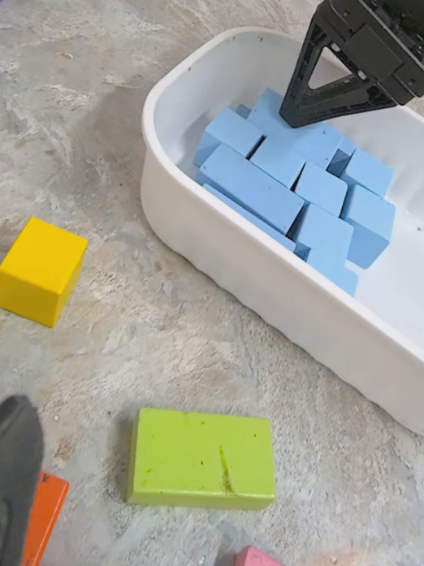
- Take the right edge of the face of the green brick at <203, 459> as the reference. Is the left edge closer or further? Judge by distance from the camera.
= Closer.
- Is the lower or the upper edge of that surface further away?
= Upper.
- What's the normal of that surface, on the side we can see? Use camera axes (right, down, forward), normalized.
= [0.28, -0.51, -0.81]
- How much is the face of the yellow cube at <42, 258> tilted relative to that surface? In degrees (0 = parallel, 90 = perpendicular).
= 3°.
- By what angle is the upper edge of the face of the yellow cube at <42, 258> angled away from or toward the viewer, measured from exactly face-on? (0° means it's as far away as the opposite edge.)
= Away by 31°.
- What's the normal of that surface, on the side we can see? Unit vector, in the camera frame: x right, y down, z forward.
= [0.26, -0.48, -0.84]
